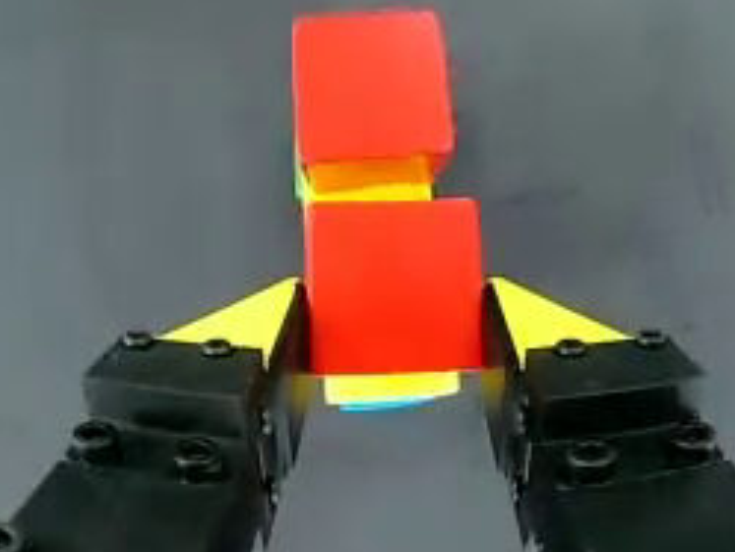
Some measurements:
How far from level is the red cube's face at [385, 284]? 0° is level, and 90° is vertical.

11 deg.

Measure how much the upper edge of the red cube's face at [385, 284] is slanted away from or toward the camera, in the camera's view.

13 deg away.

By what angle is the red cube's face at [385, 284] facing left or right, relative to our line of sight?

0 deg.

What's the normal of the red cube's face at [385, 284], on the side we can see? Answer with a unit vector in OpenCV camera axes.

(-0.03, -0.25, -0.97)

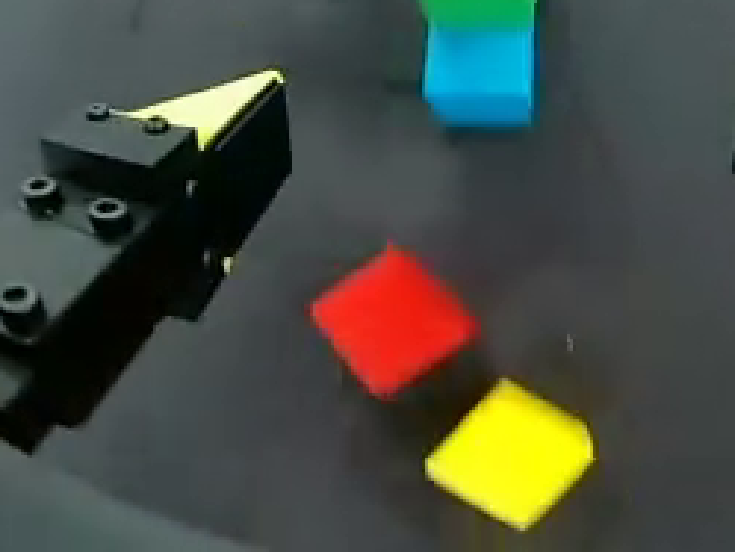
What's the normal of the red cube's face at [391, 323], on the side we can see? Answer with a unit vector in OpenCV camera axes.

(-0.32, -0.02, -0.95)

